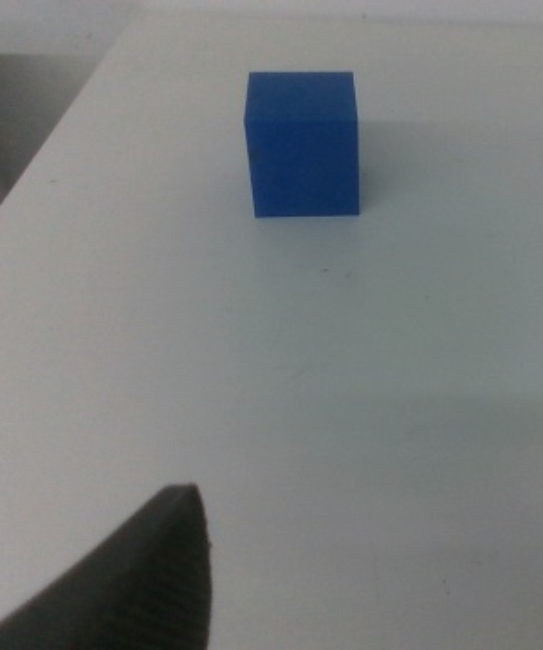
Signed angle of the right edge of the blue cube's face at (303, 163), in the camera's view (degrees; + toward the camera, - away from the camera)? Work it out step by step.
Normal (right, down, forward): (-0.07, 0.66, -0.75)
Result: 3

